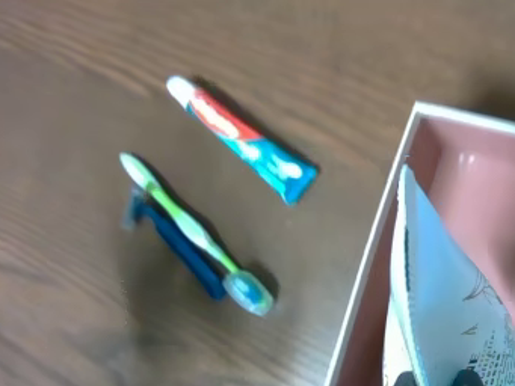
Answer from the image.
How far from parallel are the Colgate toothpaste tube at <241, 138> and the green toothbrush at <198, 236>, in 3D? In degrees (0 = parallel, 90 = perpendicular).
8 degrees.
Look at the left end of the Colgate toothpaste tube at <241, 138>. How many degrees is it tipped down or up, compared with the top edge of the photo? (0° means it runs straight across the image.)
Up by 39 degrees.
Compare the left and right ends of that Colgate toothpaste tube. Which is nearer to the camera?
The right end.
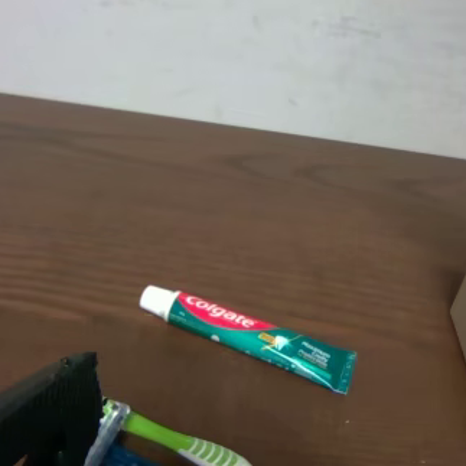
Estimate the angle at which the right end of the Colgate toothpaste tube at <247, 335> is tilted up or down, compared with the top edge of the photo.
Down by 20 degrees.
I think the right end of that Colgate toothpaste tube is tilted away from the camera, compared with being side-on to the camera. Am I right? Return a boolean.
False
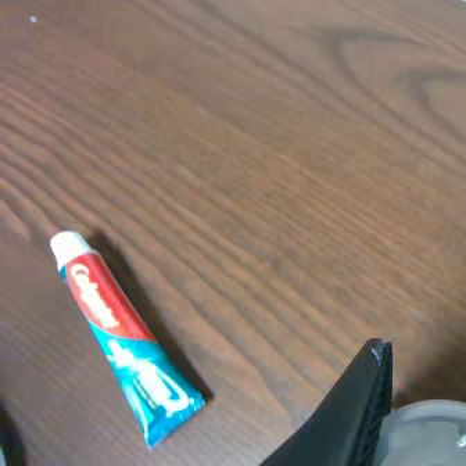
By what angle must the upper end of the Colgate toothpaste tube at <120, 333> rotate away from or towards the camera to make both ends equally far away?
Turn it towards the camera by 25 degrees.
